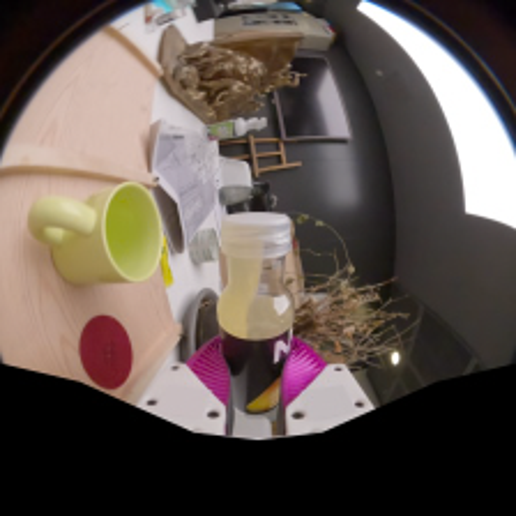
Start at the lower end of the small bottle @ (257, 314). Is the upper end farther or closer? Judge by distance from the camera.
closer
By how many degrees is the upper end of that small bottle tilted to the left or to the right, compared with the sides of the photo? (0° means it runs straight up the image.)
0°
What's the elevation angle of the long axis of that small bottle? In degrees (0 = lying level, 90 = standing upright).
8°
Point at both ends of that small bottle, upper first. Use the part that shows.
(257, 212) and (256, 413)
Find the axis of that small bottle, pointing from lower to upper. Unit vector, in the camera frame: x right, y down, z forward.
[0.01, -0.98, -0.21]
